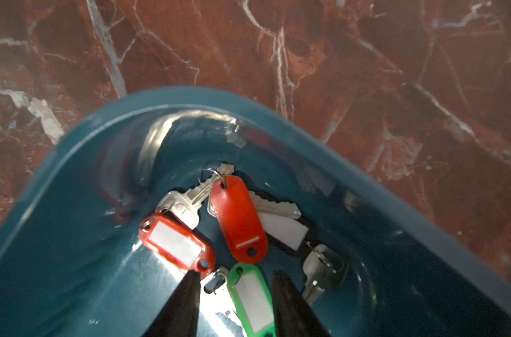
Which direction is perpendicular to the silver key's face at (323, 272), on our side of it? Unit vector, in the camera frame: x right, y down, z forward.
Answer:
x=0.04, y=0.03, z=-1.00
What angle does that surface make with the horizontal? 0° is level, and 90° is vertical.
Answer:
3°
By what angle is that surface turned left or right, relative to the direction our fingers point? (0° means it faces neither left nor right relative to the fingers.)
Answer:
4° left
